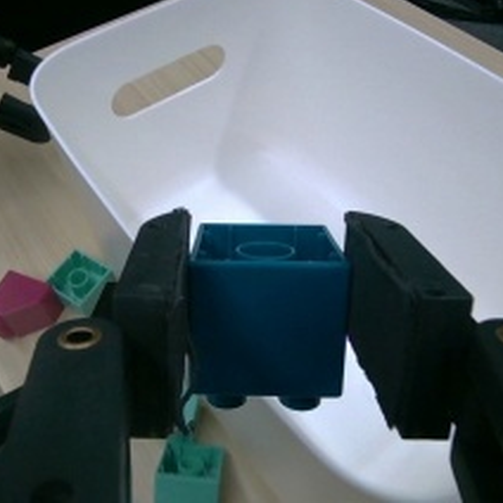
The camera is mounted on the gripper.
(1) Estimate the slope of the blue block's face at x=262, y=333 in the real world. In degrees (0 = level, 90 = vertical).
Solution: 51°
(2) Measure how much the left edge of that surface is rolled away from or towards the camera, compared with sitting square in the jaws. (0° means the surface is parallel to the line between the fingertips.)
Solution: 1° away from the camera
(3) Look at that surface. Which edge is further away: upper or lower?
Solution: The lower edge
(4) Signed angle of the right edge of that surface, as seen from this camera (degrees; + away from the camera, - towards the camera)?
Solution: 3
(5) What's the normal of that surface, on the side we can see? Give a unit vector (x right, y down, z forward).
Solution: [0.04, 0.28, -0.96]
